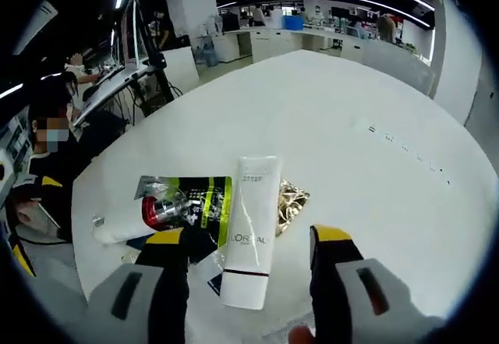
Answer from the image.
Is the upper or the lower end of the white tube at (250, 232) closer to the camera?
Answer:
The lower end.
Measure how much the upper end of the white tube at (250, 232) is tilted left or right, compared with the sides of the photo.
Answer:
6 degrees right.
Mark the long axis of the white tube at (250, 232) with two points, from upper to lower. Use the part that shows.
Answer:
(257, 155) and (242, 308)
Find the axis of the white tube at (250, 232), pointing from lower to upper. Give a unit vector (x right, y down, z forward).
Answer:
(0.09, -0.73, 0.68)
